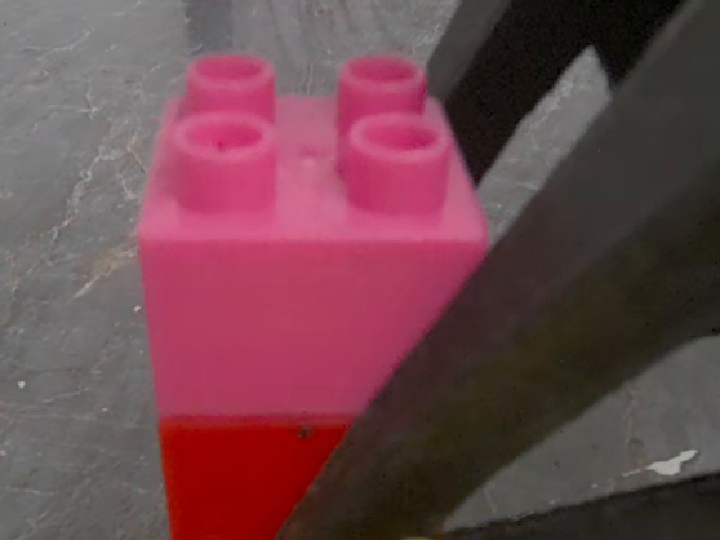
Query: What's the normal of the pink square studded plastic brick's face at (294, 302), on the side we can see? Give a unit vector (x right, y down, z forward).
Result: (0.08, 0.45, -0.89)
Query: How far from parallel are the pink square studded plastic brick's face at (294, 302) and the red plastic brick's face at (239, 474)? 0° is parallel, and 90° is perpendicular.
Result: 4°.
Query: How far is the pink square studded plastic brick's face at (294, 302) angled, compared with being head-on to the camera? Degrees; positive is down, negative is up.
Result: 29
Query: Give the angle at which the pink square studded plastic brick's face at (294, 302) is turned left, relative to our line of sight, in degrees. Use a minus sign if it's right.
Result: -1
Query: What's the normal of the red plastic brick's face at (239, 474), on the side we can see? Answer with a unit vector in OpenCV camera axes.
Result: (0.12, 0.49, -0.86)
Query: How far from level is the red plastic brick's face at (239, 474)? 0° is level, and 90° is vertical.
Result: 89°.
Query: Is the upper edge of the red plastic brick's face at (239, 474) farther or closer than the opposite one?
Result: Closer.
